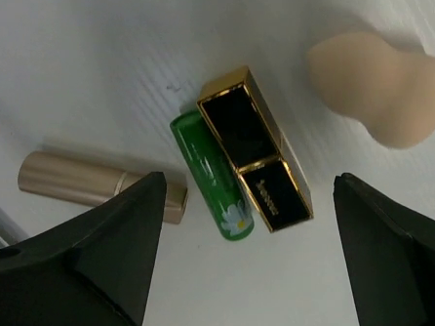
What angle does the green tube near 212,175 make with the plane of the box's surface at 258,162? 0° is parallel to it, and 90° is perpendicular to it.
0°
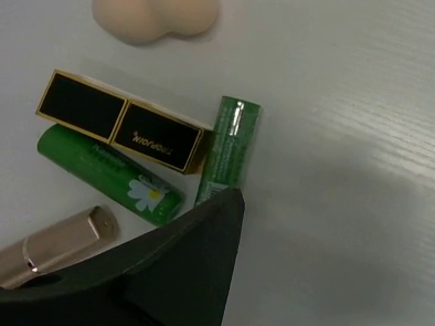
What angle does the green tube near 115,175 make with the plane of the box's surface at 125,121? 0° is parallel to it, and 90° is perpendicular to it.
1°
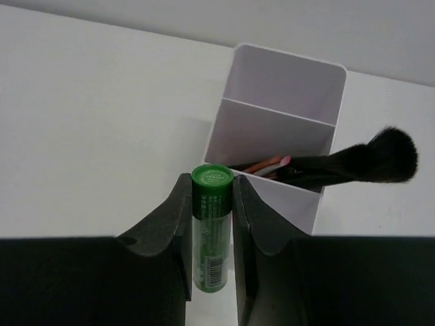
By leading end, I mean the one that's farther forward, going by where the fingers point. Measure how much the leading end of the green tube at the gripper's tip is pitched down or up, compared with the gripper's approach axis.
up by 65°
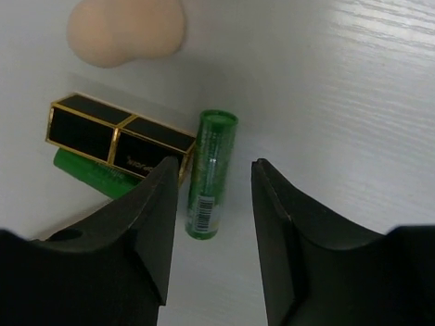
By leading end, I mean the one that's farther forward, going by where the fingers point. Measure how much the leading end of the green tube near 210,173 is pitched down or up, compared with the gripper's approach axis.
up by 57°
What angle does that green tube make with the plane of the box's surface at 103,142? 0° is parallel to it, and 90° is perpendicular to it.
1°
